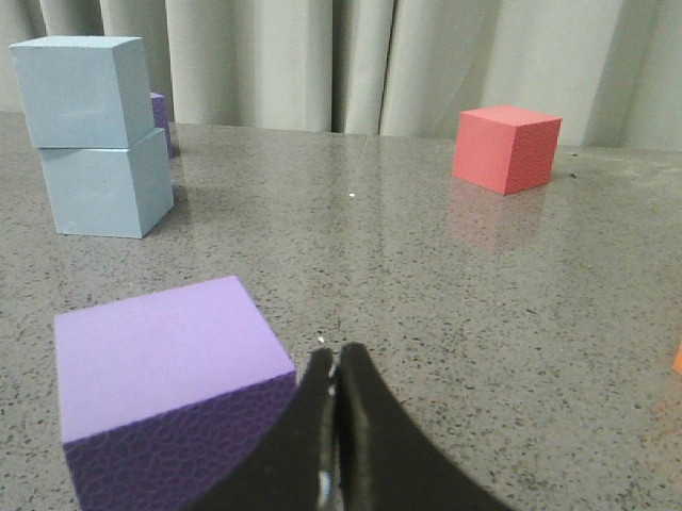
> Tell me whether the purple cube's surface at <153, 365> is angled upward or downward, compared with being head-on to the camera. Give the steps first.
Normal (right, down, forward): [0.03, -0.88, -0.47]
Result: up
